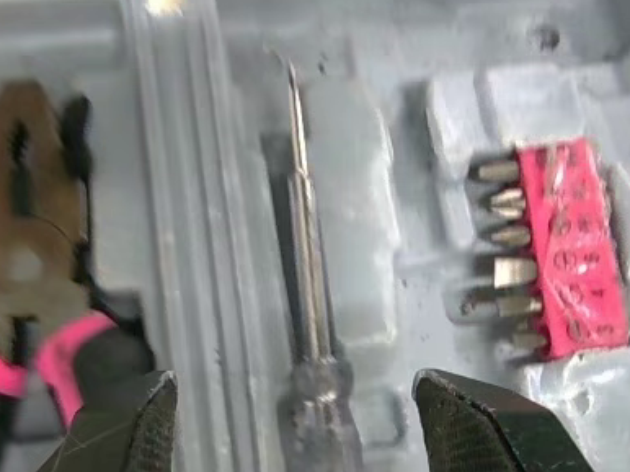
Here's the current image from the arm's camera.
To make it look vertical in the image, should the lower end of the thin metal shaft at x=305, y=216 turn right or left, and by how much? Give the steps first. Ends: lower x=318, y=360; upper x=291, y=62
Result: Turn it left by 5 degrees
